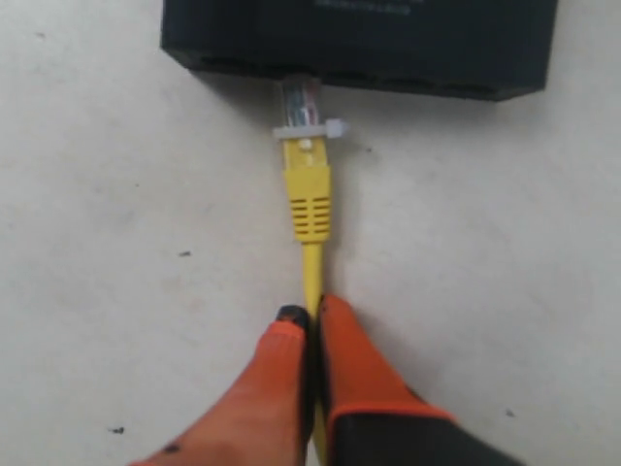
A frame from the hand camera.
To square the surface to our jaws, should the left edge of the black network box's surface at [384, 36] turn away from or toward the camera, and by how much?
turn it away from the camera by 3 degrees
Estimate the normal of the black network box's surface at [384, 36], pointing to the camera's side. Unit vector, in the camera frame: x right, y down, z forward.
(0.06, 0.17, -0.98)
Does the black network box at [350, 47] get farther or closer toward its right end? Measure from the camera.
farther
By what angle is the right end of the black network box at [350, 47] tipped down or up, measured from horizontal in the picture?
down by 4 degrees
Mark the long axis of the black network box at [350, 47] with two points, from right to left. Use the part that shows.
[550, 60] and [161, 33]
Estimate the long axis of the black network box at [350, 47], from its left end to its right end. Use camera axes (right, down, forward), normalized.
(1.00, 0.04, 0.07)
